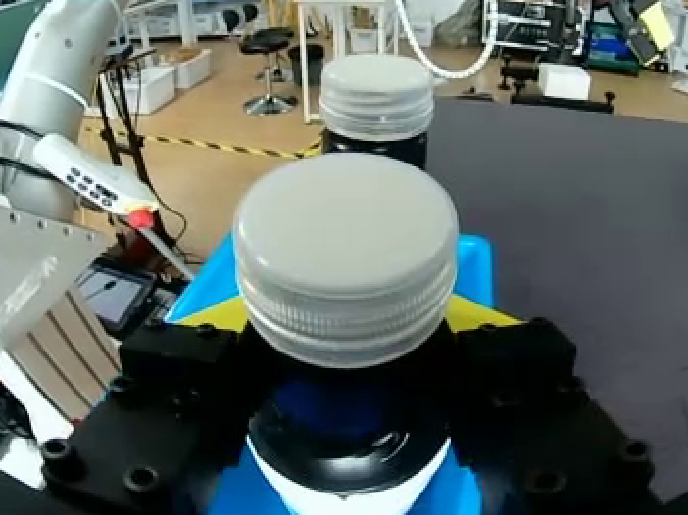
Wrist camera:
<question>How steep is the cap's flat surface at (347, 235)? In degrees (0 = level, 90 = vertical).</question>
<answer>12 degrees</answer>
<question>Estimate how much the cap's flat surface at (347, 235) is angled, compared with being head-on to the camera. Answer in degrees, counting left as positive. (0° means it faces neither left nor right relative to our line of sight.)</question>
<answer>0</answer>
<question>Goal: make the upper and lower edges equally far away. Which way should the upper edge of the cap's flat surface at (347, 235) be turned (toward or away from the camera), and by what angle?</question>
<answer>turn it toward the camera by 38 degrees</answer>
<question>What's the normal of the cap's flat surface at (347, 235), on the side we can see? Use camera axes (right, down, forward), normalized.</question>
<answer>(-0.01, -0.58, -0.82)</answer>
